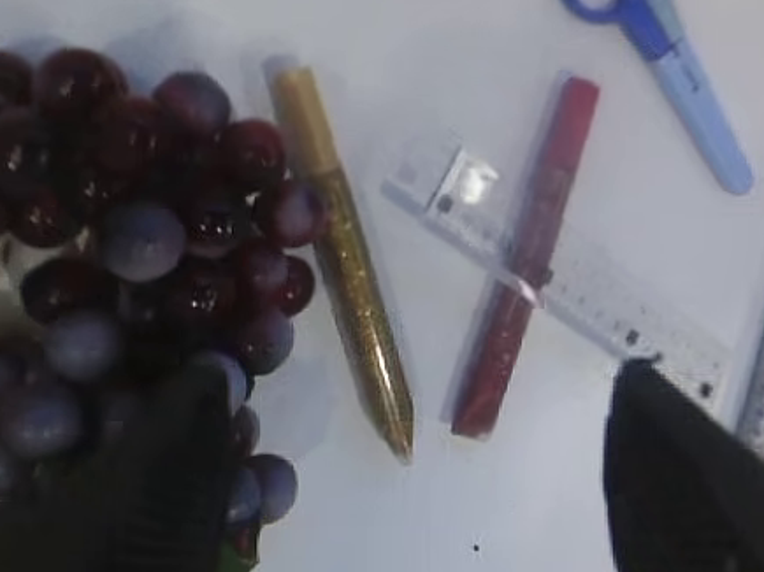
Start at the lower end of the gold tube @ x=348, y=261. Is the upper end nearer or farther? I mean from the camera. Nearer
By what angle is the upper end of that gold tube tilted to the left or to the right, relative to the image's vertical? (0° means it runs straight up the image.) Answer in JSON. {"direction": "left", "degrees": 16}
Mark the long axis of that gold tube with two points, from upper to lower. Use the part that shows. x=292, y=67 and x=404, y=461
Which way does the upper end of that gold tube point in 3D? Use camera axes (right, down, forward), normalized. [-0.26, -0.92, -0.28]
